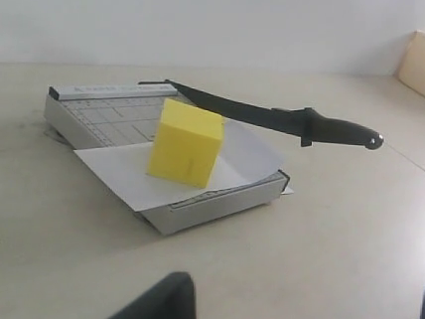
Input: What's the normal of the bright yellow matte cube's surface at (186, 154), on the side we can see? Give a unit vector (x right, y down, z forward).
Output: (-0.02, 0.50, -0.87)
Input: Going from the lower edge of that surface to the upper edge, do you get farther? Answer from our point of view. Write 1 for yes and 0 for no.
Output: 0
